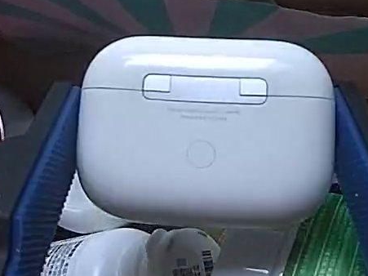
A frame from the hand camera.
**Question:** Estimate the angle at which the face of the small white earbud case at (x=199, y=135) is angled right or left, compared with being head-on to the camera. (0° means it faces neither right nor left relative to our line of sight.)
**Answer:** left by 4 degrees

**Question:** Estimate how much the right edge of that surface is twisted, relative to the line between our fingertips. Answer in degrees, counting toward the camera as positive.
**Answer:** 4

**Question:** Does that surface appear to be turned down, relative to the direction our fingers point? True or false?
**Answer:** false

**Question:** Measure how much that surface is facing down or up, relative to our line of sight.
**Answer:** down by 3 degrees

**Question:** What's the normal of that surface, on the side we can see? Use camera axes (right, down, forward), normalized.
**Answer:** [-0.10, 0.05, -0.99]

